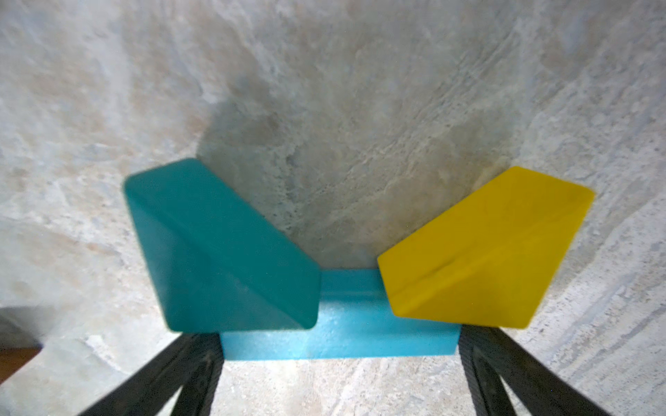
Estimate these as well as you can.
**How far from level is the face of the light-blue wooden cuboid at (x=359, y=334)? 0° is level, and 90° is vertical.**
7 degrees.

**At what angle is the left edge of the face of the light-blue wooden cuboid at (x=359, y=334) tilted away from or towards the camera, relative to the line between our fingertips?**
3 degrees towards the camera.

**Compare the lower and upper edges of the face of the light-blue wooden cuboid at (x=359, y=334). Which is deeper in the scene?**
The lower edge.

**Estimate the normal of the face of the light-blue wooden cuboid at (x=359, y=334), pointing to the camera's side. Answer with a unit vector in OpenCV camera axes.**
[0.02, 0.44, -0.90]

